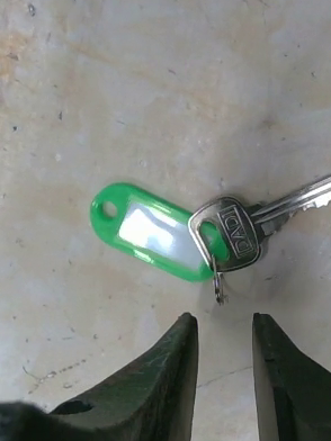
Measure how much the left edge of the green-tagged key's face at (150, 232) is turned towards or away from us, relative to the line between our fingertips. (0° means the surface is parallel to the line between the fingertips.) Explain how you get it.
Normal (right, down, forward): x=-0.22, y=0.26, z=-0.94
Line between the fingertips: x=0.99, y=0.00, z=-0.15
Result: 4° away from us.
